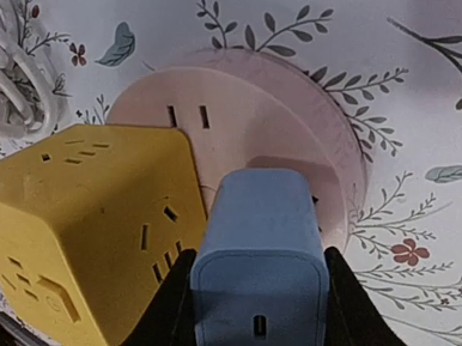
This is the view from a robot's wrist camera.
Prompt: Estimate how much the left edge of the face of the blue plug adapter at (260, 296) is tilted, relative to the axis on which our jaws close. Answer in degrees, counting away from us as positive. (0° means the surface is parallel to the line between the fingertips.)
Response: 4

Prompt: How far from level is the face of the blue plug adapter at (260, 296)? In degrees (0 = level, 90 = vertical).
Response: 21 degrees

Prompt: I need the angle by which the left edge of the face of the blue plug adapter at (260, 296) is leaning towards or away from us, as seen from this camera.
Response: 5 degrees away

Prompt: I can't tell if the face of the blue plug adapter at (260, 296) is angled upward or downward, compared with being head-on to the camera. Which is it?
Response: down

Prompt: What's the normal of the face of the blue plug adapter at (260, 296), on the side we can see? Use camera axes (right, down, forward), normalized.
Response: (-0.14, 0.33, -0.93)

